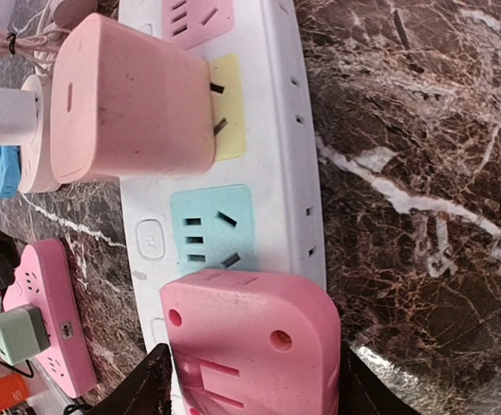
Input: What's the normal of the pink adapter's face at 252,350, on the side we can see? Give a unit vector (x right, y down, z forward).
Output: [-0.51, 0.10, -0.86]
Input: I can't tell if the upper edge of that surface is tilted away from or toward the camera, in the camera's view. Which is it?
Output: Toward the camera.
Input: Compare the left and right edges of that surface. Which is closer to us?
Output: The right edge.
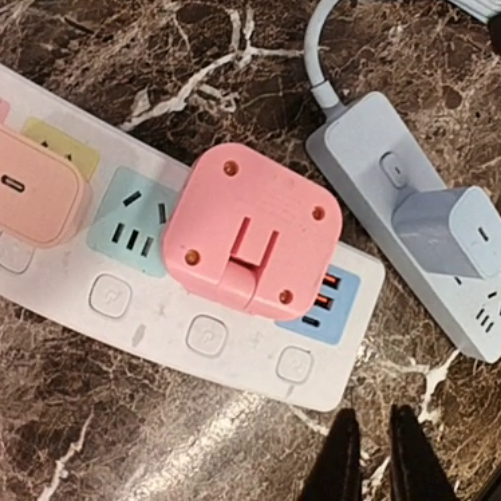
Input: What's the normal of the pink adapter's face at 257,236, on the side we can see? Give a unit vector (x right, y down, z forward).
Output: [0.30, 0.05, -0.95]
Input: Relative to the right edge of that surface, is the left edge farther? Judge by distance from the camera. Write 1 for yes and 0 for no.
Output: 0
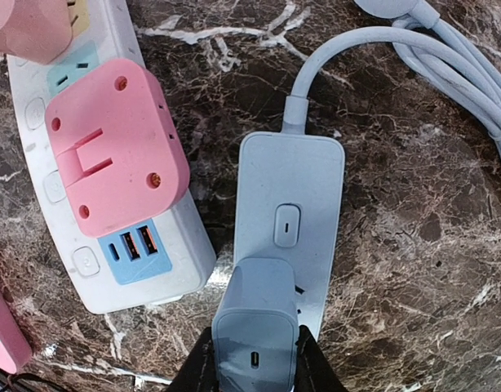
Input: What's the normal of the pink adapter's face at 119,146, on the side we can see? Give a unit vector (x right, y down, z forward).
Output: [-0.06, 0.15, -0.99]
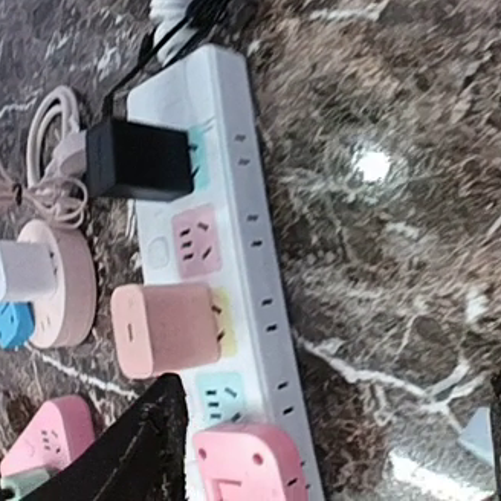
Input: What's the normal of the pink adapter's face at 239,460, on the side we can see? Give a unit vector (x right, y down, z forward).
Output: [-0.65, 0.01, -0.76]
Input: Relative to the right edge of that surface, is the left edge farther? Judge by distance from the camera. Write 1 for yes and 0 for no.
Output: 1
